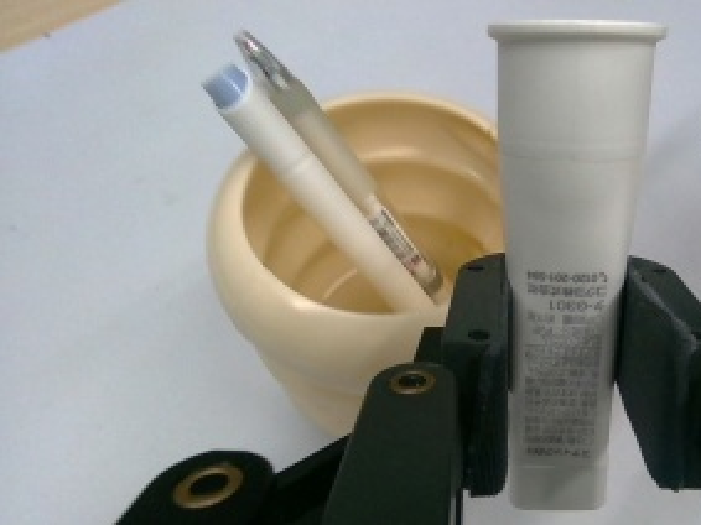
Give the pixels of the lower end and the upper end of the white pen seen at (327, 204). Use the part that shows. (420, 315) and (217, 73)
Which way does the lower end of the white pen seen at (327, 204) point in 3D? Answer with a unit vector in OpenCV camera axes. [0.60, 0.72, 0.35]
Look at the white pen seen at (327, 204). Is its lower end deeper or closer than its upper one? Deeper.
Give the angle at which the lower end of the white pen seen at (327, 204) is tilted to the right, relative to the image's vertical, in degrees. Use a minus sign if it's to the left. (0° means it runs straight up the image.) 40
